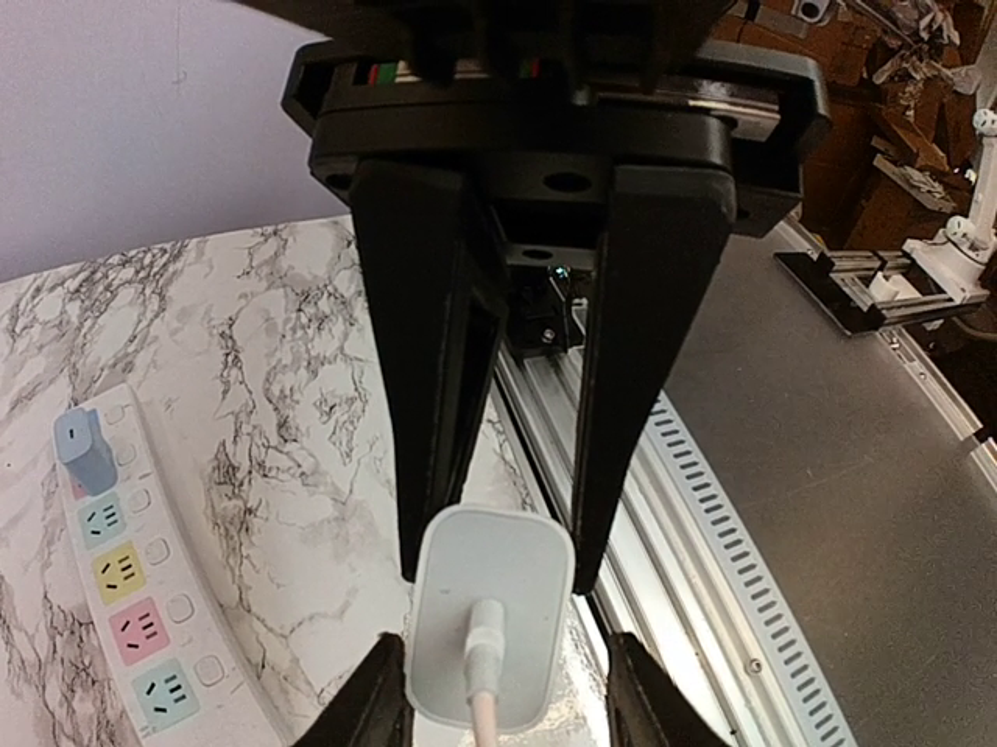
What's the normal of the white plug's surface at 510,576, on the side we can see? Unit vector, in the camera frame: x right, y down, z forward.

[-0.12, -0.32, -0.94]

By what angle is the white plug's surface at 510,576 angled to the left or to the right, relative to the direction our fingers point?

To the left by 6°

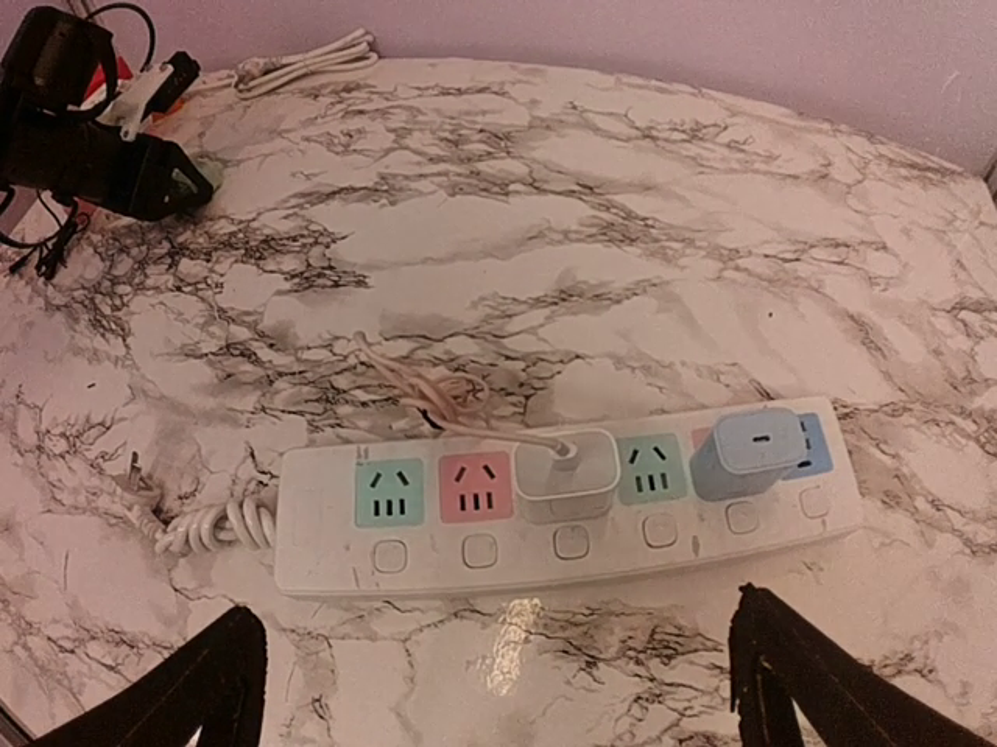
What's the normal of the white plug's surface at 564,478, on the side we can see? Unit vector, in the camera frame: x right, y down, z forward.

[-0.10, -0.47, -0.88]

